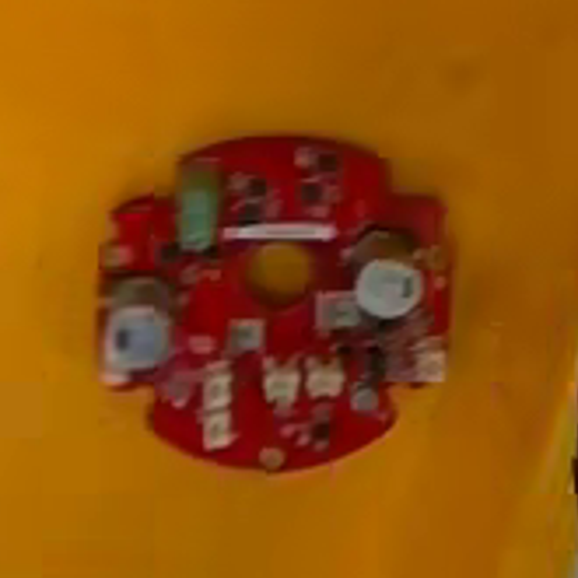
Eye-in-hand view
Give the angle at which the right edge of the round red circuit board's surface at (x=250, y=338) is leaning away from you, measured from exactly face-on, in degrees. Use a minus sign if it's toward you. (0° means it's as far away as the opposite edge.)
2
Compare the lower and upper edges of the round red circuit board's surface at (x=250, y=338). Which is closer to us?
Upper.
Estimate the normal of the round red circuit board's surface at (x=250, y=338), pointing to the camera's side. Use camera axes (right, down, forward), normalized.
x=0.06, y=0.47, z=-0.88
